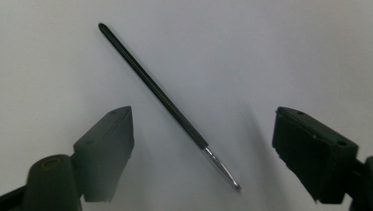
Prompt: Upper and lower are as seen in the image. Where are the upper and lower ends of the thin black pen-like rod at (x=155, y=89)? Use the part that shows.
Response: (x=99, y=23) and (x=205, y=147)

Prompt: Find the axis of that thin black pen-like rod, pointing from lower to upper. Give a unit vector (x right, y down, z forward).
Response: [-0.65, -0.75, 0.07]

